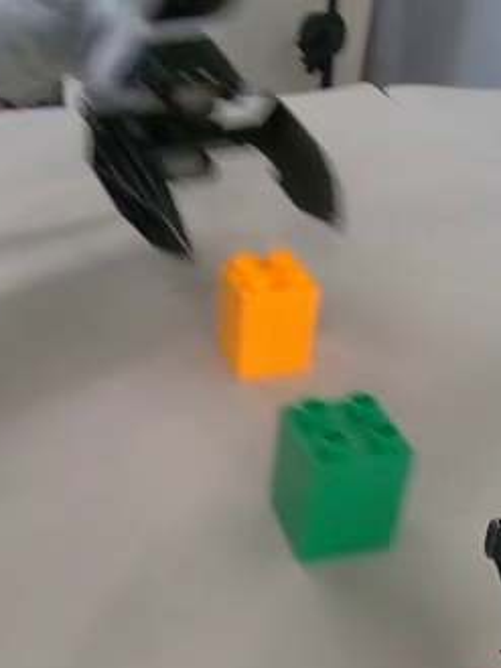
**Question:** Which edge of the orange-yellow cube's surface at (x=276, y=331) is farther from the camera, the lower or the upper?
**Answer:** lower

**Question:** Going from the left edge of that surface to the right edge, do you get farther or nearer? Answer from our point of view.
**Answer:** farther

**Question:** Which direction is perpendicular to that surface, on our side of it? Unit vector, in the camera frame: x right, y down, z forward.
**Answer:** [0.30, 0.49, -0.82]

